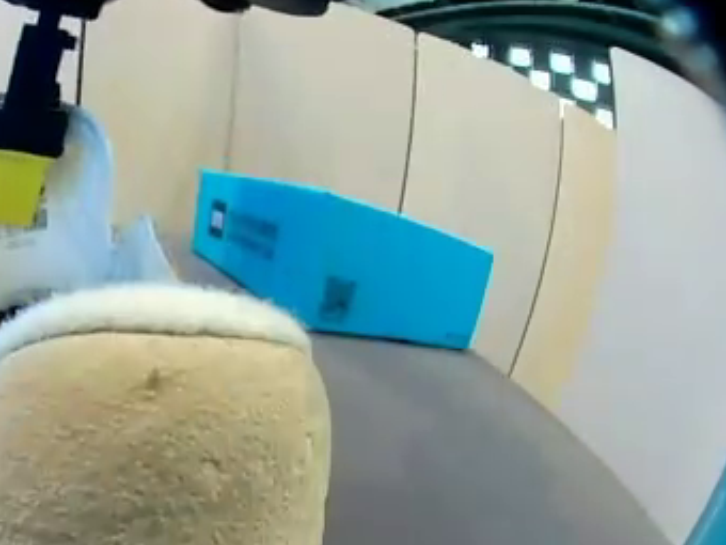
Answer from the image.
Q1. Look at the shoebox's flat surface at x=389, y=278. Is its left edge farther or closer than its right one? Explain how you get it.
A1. Normal (right, down, forward): [0.61, 0.27, -0.75]
Result: closer

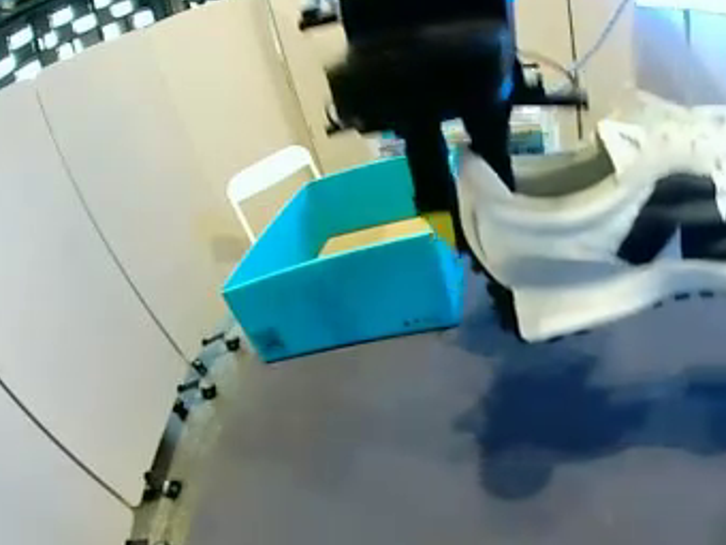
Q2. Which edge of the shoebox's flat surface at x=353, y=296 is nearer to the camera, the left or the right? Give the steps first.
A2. Normal (right, down, forward): [-0.19, 0.56, -0.81]
Result: right

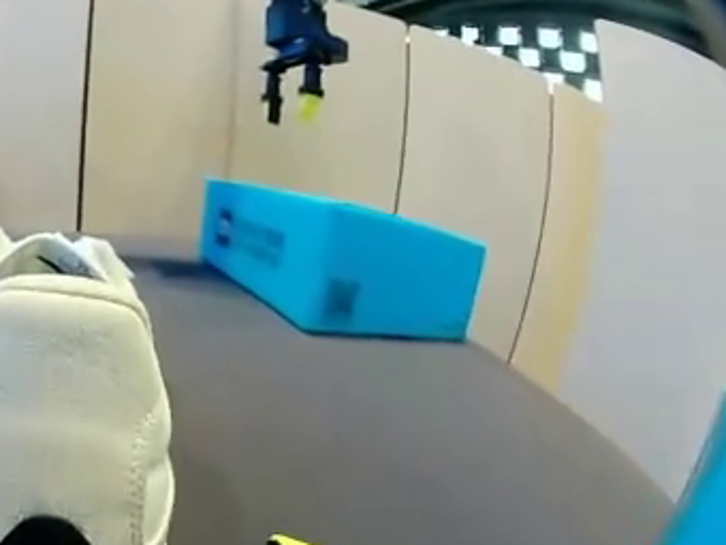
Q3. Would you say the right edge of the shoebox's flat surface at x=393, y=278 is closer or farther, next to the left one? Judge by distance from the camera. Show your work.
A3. Normal (right, down, forward): [0.61, 0.27, -0.74]
Result: farther

